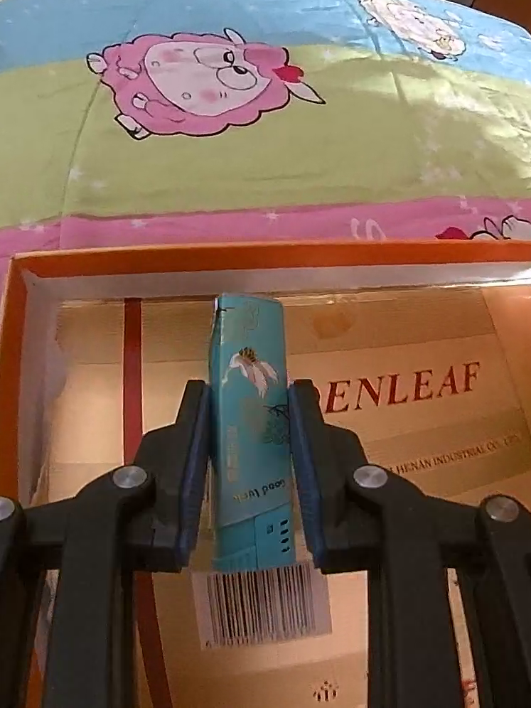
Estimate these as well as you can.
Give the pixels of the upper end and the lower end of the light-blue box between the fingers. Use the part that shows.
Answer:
(245, 293) and (256, 571)
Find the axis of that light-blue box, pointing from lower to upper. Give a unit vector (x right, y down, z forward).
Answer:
[-0.05, -0.94, 0.34]
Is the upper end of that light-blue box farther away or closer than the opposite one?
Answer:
farther away
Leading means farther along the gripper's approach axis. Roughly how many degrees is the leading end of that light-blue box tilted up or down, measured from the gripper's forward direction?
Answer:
up by 45°
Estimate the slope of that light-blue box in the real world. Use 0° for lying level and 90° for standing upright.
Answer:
2°
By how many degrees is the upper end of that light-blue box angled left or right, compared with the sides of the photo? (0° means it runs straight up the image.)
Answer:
left by 2°
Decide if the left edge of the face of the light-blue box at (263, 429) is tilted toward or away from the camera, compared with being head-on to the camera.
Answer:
toward the camera
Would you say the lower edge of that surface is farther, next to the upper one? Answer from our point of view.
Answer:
no
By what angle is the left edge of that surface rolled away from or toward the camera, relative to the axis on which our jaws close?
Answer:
toward the camera by 9°
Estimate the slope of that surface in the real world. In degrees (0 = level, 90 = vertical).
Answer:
4°
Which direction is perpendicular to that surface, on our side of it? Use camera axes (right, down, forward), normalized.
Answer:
[0.20, -0.36, -0.91]
